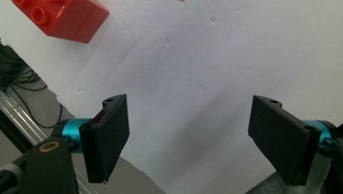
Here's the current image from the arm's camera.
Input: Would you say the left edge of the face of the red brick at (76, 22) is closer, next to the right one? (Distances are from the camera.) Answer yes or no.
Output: Yes
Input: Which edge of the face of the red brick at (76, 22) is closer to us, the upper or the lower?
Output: Upper
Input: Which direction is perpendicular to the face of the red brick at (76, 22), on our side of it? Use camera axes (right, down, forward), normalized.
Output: [0.72, 0.69, -0.02]
